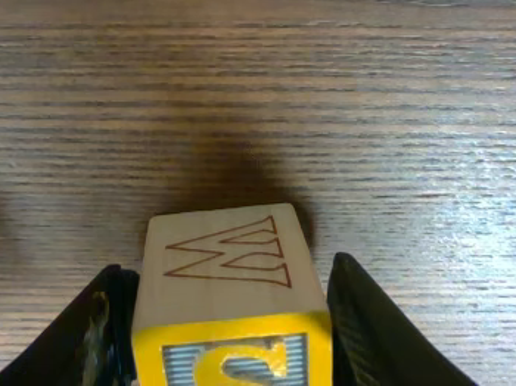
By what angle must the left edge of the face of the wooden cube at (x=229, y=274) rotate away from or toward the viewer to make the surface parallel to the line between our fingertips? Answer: Turn it toward the viewer by 5 degrees
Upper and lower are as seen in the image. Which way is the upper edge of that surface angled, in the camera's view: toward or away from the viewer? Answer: Away
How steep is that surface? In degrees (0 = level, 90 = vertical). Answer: 85 degrees
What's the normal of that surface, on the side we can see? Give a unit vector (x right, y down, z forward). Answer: (-0.03, -0.82, -0.57)
